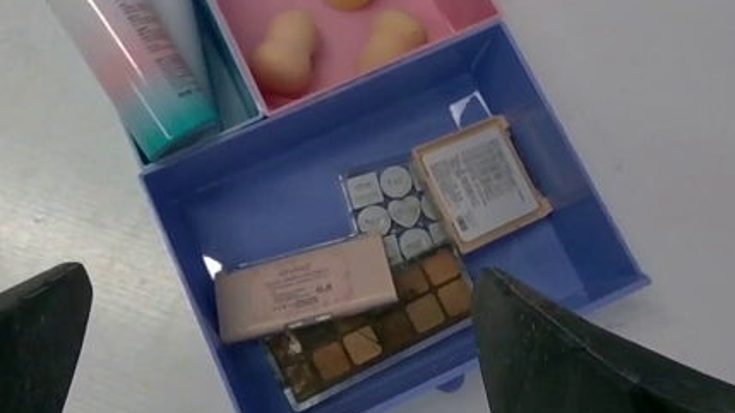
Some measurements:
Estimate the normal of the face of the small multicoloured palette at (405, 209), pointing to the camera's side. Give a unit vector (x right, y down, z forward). x=0.10, y=-0.22, z=-0.97
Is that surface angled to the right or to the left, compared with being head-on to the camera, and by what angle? Right by 9°
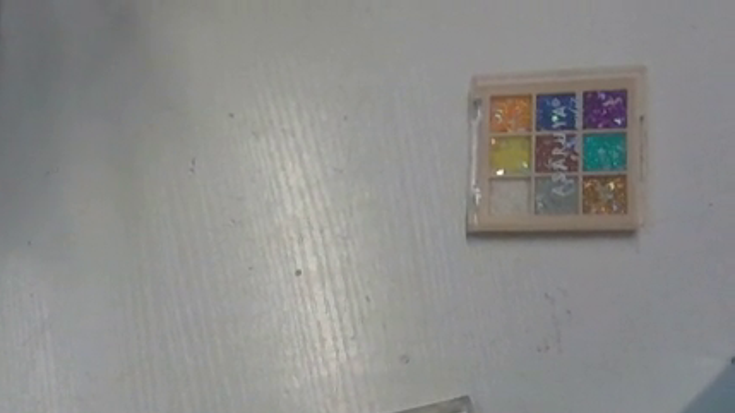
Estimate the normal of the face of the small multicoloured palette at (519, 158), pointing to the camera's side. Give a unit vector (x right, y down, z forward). x=0.00, y=-0.39, z=-0.92
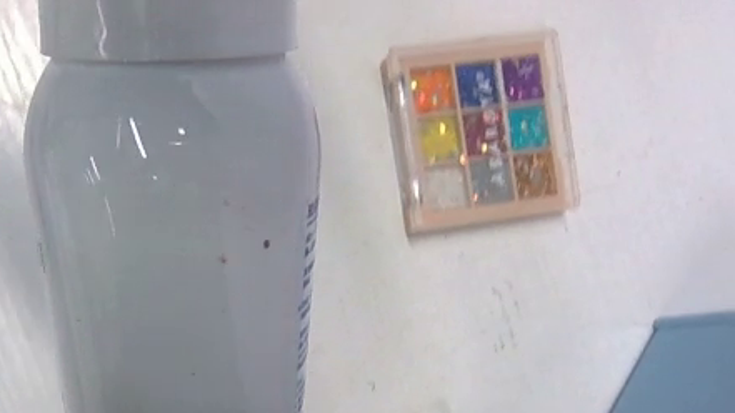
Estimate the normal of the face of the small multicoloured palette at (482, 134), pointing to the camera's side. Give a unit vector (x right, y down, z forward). x=0.34, y=-0.23, z=-0.91
